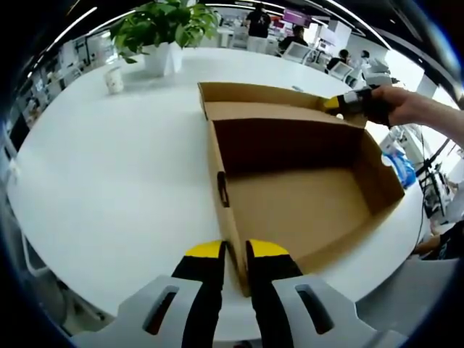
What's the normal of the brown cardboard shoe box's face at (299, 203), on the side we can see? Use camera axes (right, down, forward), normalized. [0.13, -0.55, -0.83]
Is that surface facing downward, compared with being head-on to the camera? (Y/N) N
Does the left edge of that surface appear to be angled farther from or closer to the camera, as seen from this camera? Closer
